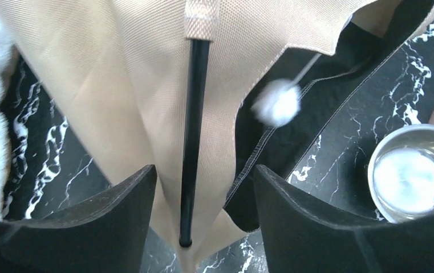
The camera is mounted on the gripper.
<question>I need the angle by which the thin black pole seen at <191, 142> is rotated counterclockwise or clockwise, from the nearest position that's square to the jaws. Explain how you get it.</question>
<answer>Ends: upper <199, 40>; lower <184, 247>
Axis, lower to upper (right, down, forward): (0.11, -0.87, -0.48)
Fingers: (-0.02, -0.75, 0.66)
Result: 6° CW.</answer>
